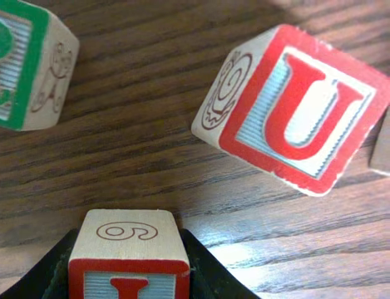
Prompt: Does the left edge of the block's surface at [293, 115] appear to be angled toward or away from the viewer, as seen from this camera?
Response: Toward the viewer.

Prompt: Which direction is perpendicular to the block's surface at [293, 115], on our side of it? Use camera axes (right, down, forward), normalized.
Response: x=0.19, y=0.18, z=-0.96

